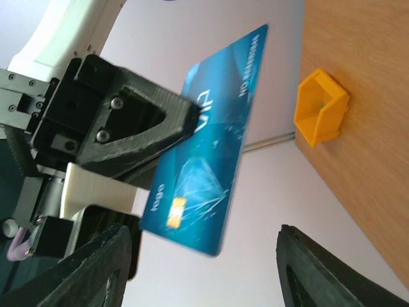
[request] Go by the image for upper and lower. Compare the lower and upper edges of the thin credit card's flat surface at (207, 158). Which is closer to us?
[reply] lower
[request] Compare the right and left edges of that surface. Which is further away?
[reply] left
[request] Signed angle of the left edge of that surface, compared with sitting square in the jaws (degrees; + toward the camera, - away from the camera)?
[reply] -45
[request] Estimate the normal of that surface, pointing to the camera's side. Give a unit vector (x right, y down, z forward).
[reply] (-0.71, -0.36, -0.60)
